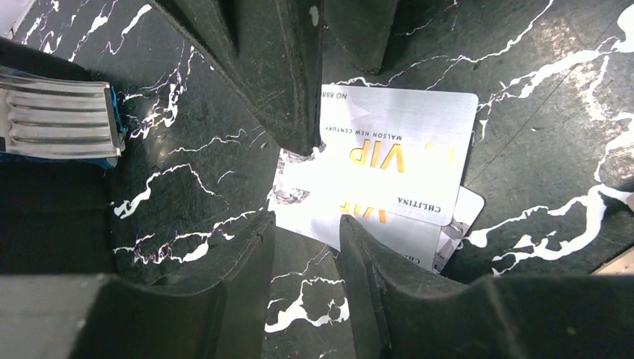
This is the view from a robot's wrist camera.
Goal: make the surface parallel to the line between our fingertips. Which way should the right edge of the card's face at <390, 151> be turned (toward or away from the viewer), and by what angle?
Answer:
turn it 28° away from the viewer
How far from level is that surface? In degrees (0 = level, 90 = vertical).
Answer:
4°
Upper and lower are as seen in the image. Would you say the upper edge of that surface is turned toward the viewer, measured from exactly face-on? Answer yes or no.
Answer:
no
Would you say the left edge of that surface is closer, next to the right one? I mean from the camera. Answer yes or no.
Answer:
no
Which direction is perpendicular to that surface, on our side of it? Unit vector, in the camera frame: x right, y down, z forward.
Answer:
[-0.45, -0.10, -0.89]
